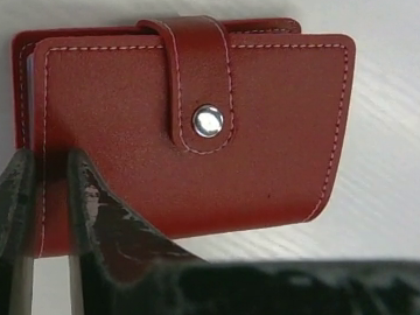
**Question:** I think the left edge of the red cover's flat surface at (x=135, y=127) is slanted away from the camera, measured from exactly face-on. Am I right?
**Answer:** no

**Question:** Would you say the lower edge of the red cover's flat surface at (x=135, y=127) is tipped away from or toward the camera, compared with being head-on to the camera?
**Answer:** away

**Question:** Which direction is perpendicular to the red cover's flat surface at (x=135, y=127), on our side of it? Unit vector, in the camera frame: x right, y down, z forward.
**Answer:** [0.44, 0.31, -0.84]

